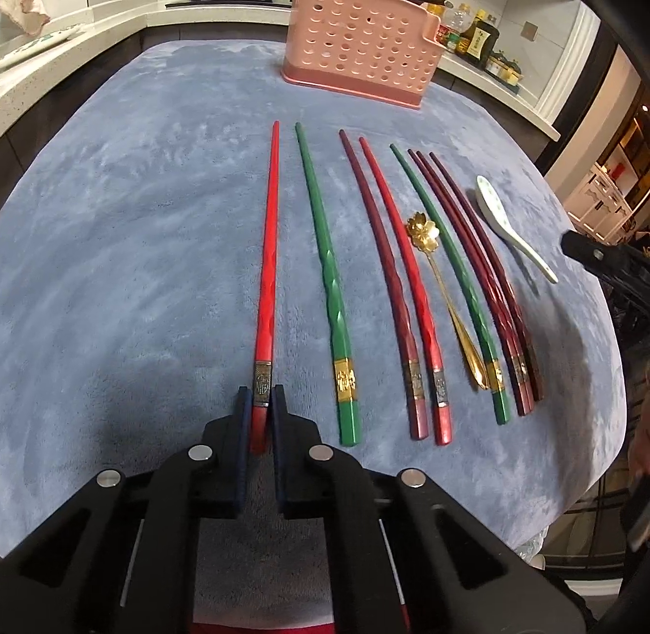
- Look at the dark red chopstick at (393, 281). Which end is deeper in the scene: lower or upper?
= upper
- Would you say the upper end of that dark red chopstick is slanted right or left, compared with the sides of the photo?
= left
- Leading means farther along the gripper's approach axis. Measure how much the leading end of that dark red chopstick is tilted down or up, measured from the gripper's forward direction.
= 51° up
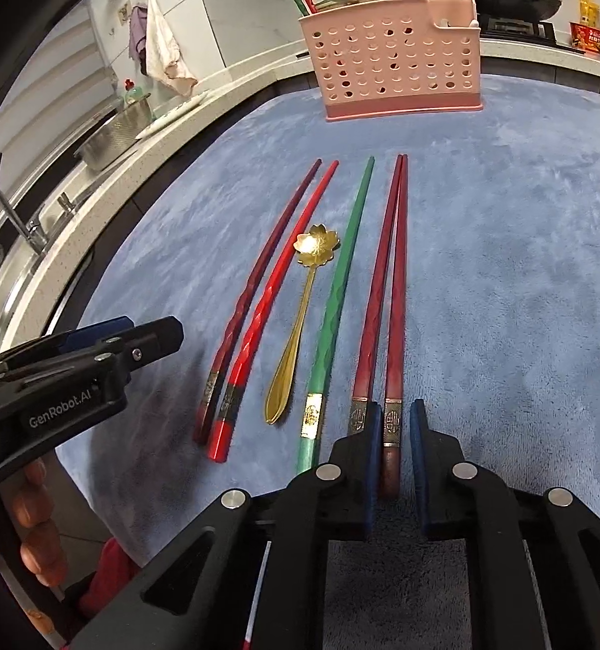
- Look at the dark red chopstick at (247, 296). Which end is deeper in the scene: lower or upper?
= upper
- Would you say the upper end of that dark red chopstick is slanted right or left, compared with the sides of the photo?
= right
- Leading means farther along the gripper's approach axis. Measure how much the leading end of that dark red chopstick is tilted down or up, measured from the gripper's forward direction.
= 47° up
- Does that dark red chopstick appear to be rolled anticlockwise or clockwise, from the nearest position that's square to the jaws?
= clockwise
